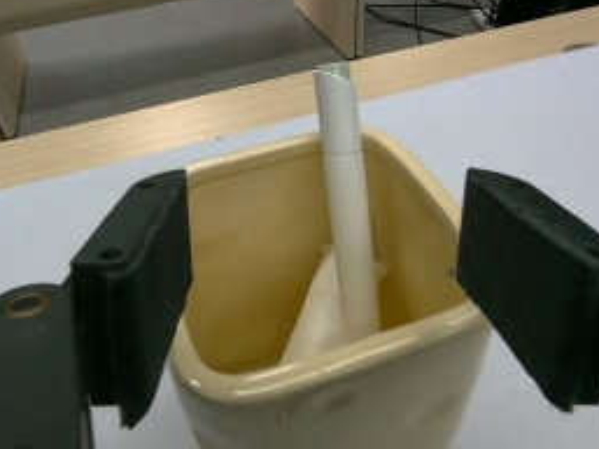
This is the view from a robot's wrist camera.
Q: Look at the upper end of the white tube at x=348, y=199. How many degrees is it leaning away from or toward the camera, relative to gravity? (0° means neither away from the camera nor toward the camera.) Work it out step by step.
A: Ends: upper x=331, y=64; lower x=364, y=339
Axis, lower to upper (right, down, forward): x=-0.13, y=-0.96, z=-0.23
Up: x=-0.05, y=-0.71, z=-0.70
Result: away by 31°
